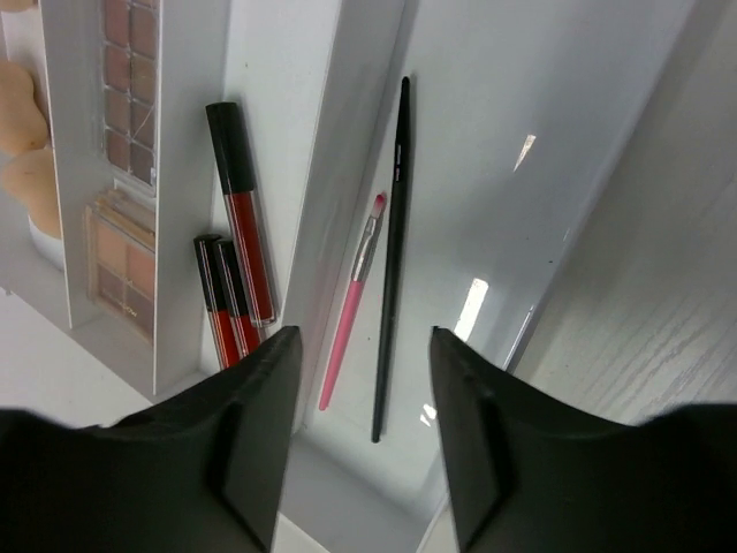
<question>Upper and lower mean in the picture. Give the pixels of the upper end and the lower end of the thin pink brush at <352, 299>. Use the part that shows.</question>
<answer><382, 192> and <322, 410></answer>
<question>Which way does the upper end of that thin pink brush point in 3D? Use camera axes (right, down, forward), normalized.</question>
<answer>x=0.24, y=-0.85, z=-0.47</answer>
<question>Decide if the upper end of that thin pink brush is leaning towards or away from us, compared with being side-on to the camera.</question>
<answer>Towards</answer>
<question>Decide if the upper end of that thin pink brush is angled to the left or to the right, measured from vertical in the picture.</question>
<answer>Right</answer>
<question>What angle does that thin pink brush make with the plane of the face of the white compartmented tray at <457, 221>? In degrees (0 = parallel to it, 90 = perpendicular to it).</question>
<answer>1°</answer>
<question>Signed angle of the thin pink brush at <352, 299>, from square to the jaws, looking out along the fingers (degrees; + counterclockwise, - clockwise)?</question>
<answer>-16</answer>
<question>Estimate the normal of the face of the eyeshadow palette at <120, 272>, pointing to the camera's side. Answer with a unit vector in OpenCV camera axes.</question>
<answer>x=-0.48, y=0.31, z=-0.82</answer>
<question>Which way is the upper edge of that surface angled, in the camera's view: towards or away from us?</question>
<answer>Towards</answer>
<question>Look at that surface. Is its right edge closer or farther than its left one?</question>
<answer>Closer</answer>
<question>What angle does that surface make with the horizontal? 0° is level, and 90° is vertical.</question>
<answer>1°</answer>
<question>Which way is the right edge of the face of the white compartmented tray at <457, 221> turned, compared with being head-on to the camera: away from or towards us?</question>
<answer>Towards</answer>
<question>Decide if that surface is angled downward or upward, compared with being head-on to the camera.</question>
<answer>Down</answer>
